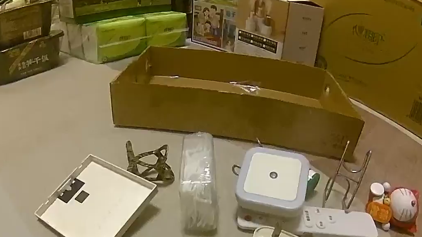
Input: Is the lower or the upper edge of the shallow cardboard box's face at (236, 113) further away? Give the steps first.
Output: Normal (right, down, forward): x=-0.08, y=0.45, z=-0.89
Result: the lower edge
